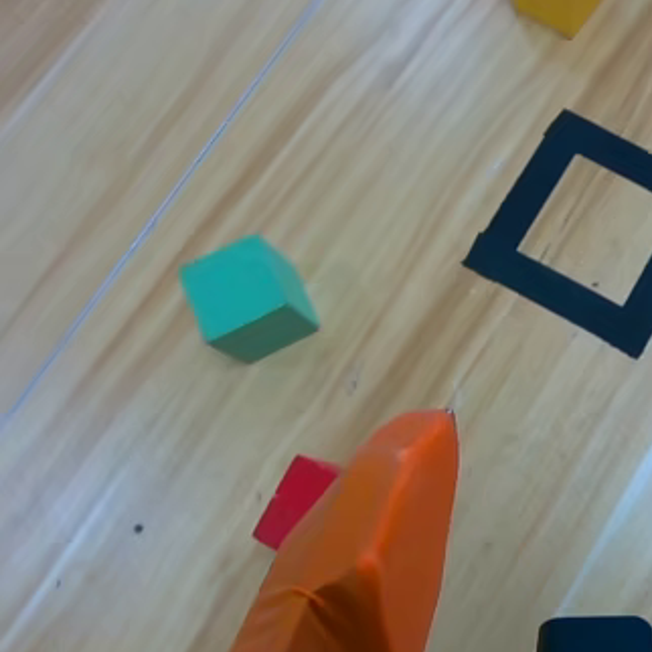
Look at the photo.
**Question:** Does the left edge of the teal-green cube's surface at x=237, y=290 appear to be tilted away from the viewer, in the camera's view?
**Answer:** Yep.

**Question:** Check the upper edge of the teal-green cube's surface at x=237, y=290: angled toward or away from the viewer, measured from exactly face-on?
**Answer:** Away.

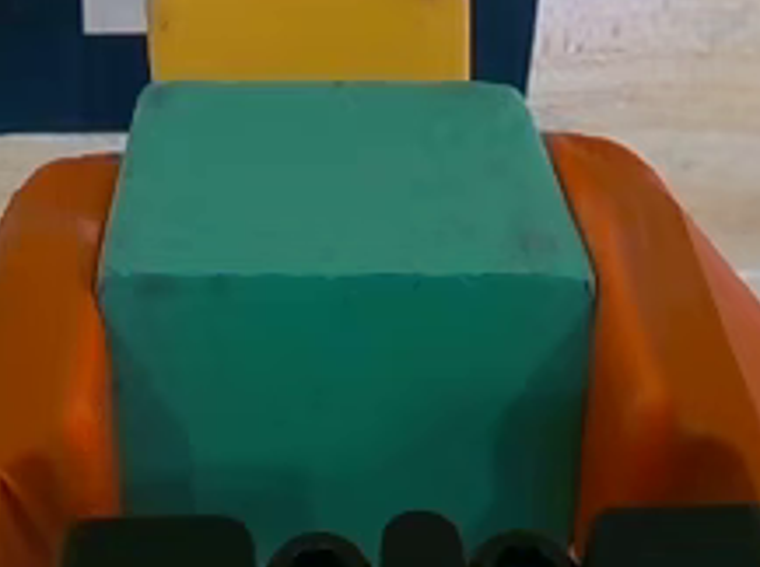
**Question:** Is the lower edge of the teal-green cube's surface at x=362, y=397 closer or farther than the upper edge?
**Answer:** Farther.

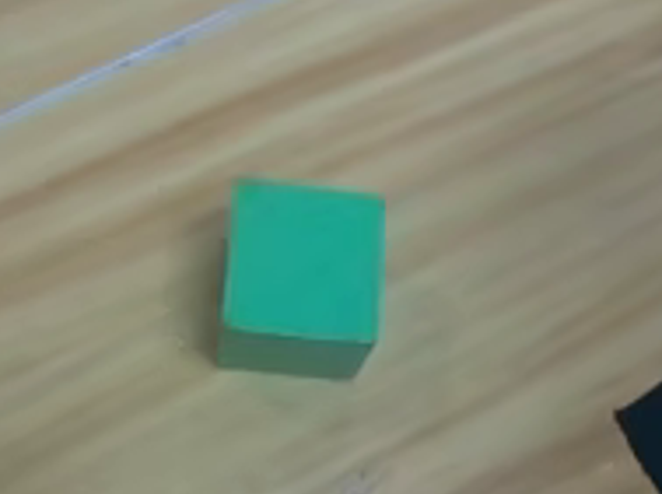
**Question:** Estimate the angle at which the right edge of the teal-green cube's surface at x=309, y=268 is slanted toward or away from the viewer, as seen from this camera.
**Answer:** Away by 7°.

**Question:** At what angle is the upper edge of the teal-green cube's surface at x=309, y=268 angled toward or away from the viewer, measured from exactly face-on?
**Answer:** Away by 18°.

